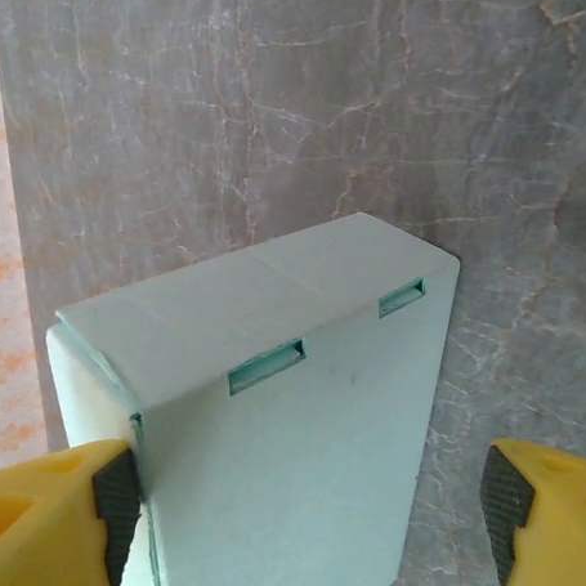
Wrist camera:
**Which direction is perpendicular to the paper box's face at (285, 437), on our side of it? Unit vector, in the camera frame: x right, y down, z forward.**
(0.65, 0.38, -0.65)

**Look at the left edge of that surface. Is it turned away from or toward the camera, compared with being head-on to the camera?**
Toward

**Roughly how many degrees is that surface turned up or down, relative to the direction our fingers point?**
3 degrees down

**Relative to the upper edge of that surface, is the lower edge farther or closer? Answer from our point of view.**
Farther

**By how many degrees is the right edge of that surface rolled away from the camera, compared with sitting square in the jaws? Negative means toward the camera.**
43

